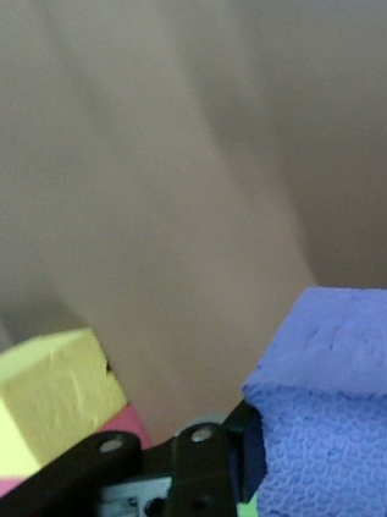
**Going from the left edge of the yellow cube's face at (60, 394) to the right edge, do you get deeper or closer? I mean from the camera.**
deeper

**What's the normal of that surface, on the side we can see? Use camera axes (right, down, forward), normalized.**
(0.72, -0.17, -0.67)

